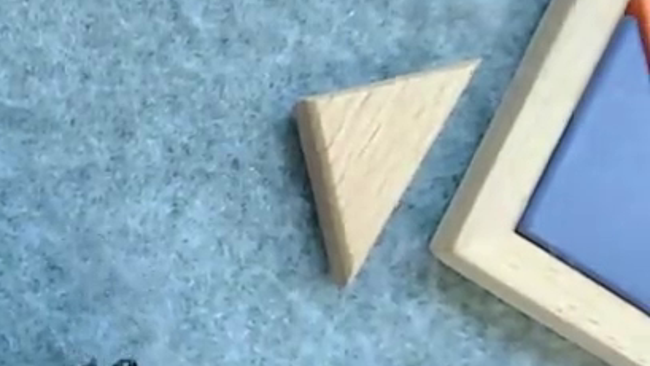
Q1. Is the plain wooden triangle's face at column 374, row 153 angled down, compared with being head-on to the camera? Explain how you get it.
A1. Normal (right, down, forward): (0.39, -0.11, -0.91)
Result: No.

